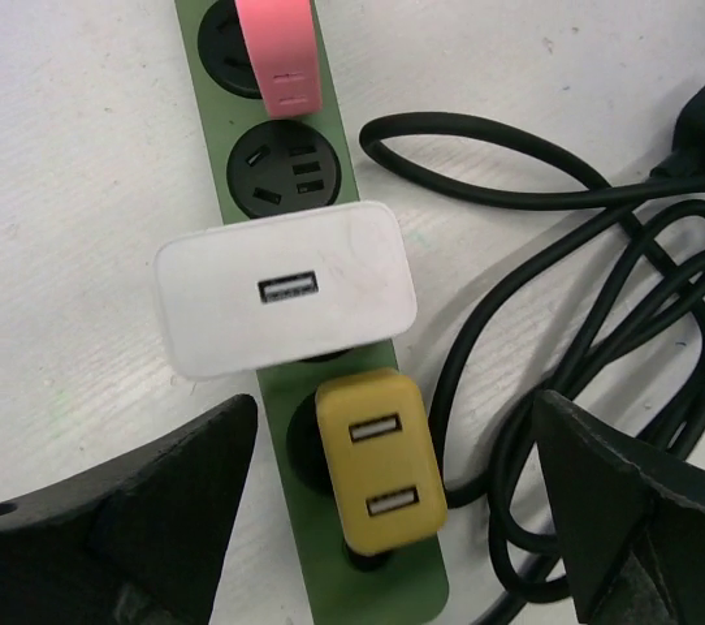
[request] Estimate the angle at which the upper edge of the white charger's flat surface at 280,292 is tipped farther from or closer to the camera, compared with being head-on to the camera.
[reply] 6° farther from the camera
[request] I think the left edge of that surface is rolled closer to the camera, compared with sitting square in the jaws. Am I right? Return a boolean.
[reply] true
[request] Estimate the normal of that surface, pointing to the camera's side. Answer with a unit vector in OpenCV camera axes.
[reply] [0.04, -0.06, -1.00]
